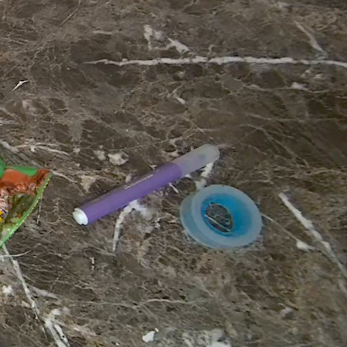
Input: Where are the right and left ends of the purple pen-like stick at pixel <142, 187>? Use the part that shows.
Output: <219, 148> and <76, 220>
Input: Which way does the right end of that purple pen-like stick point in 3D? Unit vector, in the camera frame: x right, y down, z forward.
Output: (0.74, -0.47, 0.47)
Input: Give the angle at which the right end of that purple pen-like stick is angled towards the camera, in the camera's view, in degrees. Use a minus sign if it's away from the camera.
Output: -26
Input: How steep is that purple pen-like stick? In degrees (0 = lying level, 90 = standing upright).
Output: 1°.
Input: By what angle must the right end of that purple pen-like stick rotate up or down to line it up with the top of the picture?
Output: Turn it 27° down.
